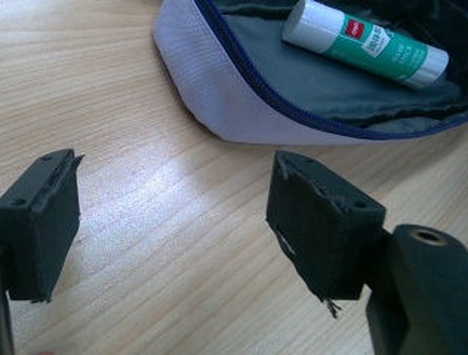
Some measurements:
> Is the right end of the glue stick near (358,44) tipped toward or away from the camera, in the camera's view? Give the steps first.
Ends: right (441,73); left (287,19)
Axis, left to right (right, down, forward): [0.91, 0.29, 0.30]
Result: away
